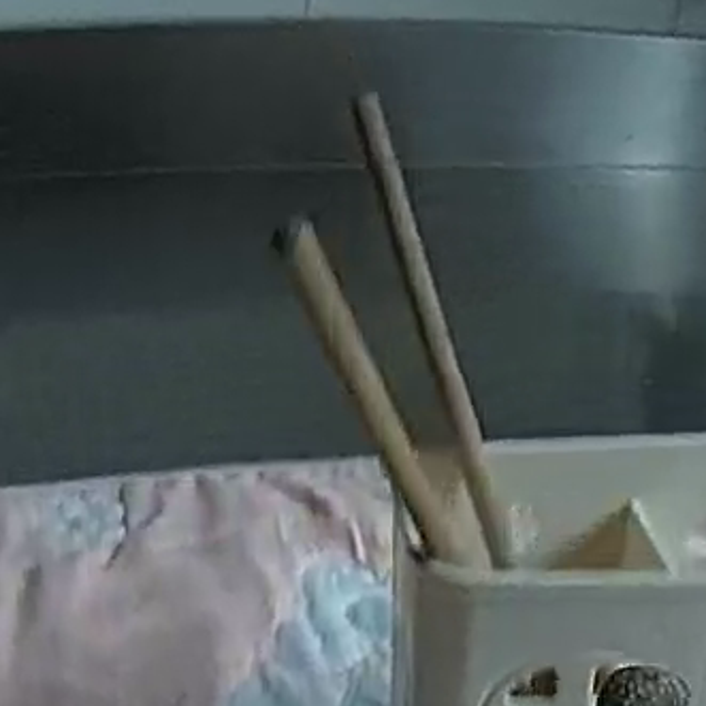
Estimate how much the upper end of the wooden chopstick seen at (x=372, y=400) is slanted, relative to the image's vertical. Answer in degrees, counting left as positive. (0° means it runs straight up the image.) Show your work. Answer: Ends: upper (x=286, y=223); lower (x=461, y=576)
Result: 26
